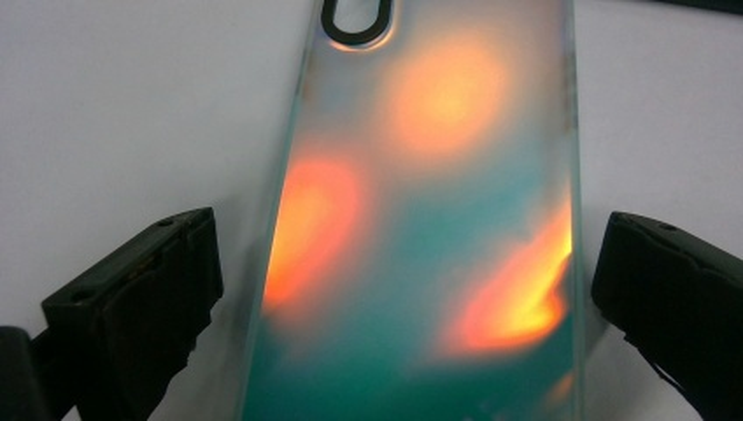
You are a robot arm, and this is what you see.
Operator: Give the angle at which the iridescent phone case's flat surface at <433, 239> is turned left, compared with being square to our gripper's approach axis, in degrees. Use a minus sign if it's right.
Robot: 3
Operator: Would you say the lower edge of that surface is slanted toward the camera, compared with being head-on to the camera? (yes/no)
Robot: yes
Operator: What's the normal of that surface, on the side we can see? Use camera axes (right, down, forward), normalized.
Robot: [-0.04, -0.28, -0.96]
